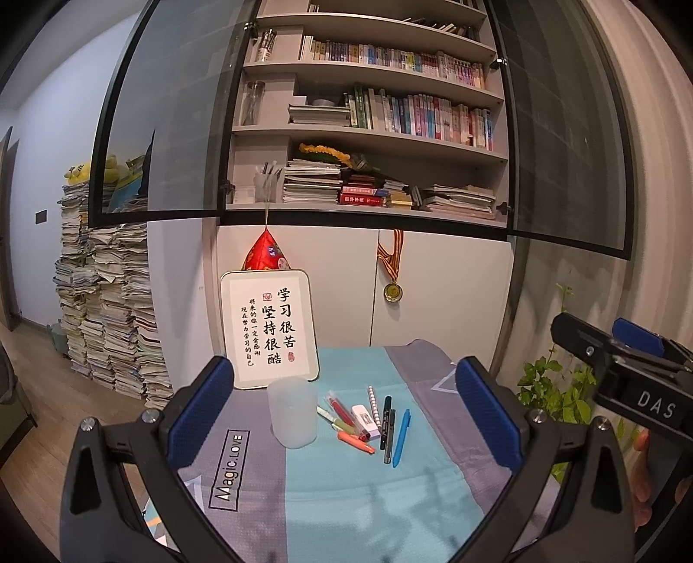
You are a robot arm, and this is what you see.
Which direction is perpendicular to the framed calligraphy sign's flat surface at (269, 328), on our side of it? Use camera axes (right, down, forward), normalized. x=0.38, y=-0.20, z=-0.90
